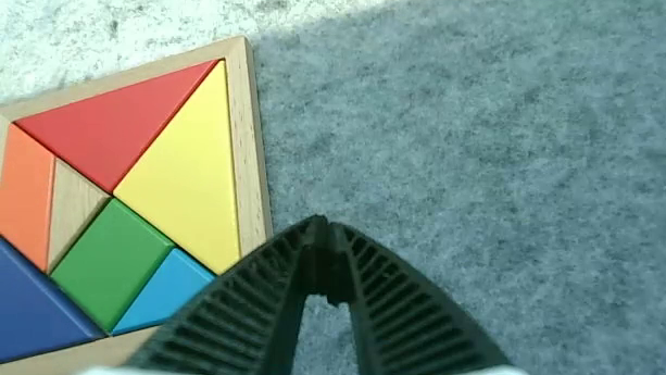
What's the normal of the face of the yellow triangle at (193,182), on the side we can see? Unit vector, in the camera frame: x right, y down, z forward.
[-0.26, -0.33, -0.91]

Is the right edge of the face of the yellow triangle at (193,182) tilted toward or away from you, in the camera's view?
toward

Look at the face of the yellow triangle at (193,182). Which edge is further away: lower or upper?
upper

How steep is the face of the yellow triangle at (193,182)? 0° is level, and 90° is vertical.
1 degree

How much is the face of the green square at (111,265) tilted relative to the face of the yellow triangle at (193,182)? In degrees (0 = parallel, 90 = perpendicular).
1 degree

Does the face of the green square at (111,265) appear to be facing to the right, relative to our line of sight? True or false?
false

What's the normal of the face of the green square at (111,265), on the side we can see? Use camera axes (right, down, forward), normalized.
[-0.27, -0.31, -0.91]

